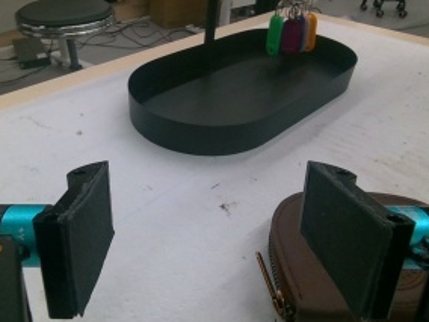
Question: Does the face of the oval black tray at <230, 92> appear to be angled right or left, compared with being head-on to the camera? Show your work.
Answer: Normal (right, down, forward): [0.10, -0.78, -0.62]
Result: Right

